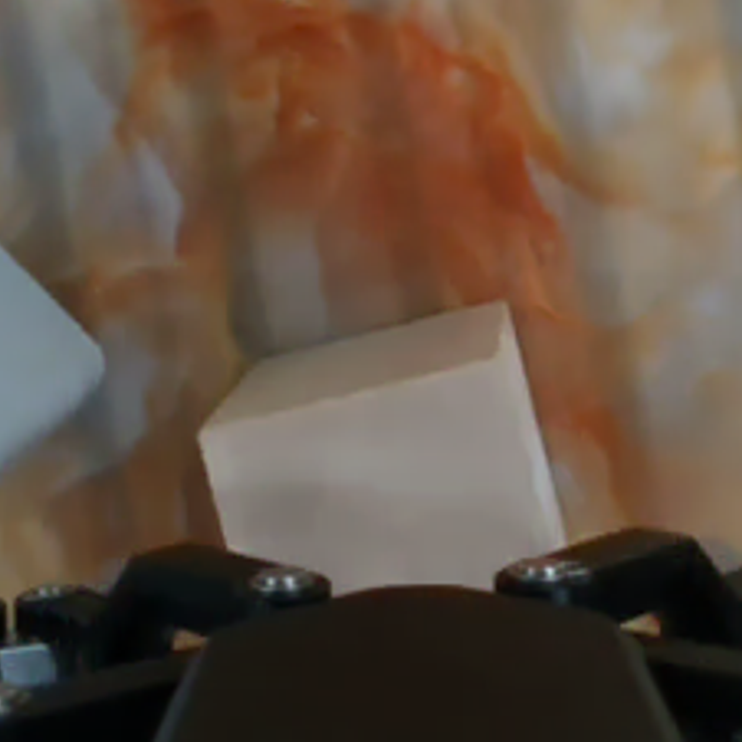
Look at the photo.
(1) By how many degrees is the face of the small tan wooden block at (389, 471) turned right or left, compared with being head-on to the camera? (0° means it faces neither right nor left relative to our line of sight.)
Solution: left by 5 degrees
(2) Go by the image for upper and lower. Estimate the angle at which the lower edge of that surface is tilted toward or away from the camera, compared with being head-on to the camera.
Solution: away by 18 degrees
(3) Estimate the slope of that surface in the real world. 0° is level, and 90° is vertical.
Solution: 1 degree
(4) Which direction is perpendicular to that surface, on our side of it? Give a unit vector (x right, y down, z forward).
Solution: x=-0.10, y=0.25, z=-0.96
